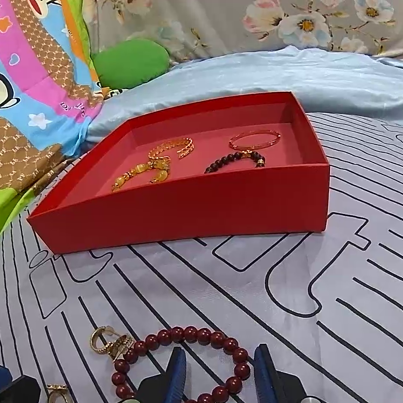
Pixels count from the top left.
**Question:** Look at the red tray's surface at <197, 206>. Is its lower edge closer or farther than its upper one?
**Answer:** Farther

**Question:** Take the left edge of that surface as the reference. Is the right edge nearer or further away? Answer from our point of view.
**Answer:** Nearer

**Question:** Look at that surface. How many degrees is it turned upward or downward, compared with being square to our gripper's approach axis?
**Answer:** Down by 42°

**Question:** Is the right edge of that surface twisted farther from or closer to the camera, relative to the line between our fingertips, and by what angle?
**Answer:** Closer by 7°

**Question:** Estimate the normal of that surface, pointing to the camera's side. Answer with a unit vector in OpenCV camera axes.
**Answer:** [-0.16, 0.61, -0.78]

